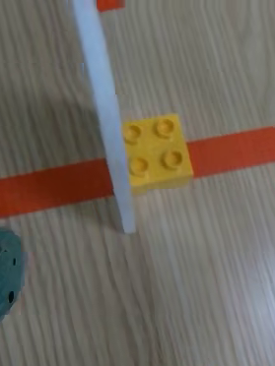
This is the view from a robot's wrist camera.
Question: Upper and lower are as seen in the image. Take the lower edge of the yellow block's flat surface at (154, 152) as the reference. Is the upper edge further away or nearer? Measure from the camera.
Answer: Further away.

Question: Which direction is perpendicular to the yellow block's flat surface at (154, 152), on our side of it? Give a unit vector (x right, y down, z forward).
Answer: (0.02, -0.22, -0.98)

